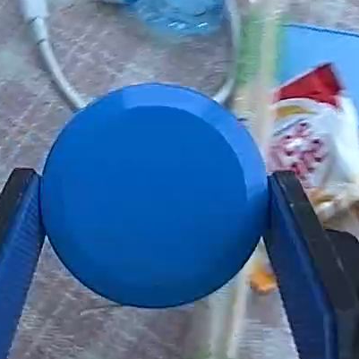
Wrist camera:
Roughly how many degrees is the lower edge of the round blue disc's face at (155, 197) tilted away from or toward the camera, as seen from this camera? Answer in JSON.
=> {"direction": "away", "degrees": 6}
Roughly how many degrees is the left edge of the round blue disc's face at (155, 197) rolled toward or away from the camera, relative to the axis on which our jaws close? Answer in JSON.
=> {"direction": "away", "degrees": 2}
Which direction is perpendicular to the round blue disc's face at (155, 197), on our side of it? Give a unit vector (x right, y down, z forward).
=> x=0.01, y=0.08, z=-1.00
